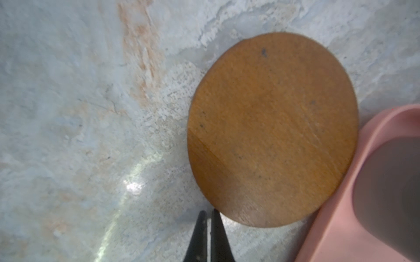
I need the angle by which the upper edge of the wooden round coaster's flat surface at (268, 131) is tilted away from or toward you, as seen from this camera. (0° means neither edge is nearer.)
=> Toward me by 8 deg.
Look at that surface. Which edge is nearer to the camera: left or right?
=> The left edge.
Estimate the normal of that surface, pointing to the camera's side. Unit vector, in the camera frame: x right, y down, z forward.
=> x=0.12, y=0.11, z=-0.99
